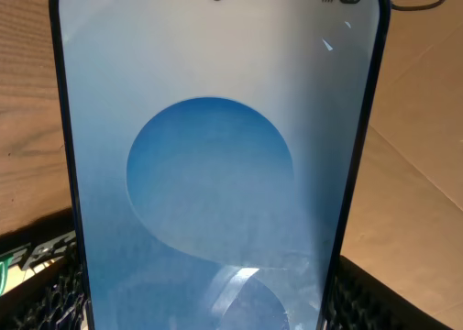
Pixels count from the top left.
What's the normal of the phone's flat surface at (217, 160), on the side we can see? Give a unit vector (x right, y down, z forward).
x=0.08, y=0.31, z=-0.95
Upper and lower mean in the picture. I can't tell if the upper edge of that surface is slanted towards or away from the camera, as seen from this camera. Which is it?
Towards the camera
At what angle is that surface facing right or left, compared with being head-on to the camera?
Right by 2 degrees
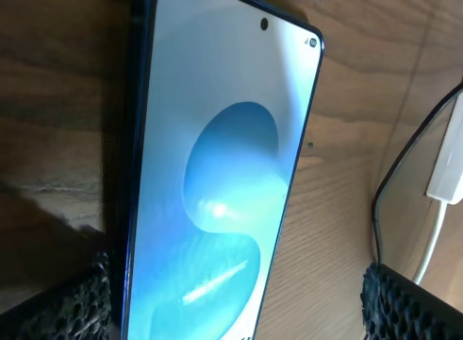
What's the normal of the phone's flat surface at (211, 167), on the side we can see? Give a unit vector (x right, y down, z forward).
x=0.65, y=0.30, z=-0.70
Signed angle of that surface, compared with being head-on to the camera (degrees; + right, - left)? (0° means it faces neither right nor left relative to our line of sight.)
39
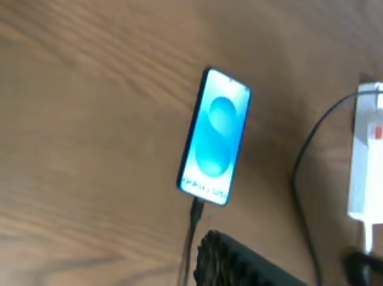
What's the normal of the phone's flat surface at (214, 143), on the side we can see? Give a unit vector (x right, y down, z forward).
x=0.68, y=-0.02, z=-0.73
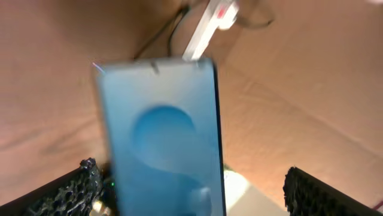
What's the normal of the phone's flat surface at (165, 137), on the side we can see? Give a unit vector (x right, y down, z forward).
x=0.12, y=0.19, z=-0.98
